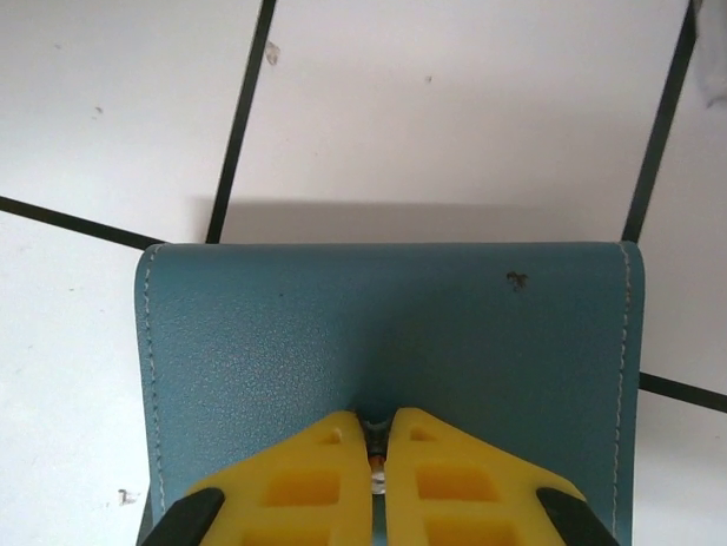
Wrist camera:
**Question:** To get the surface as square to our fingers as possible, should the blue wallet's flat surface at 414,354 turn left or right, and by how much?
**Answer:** Turn it 5° right

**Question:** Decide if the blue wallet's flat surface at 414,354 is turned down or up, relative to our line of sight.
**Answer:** Down

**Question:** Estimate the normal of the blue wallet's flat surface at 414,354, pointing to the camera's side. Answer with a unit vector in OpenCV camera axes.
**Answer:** [-0.09, 0.07, -0.99]

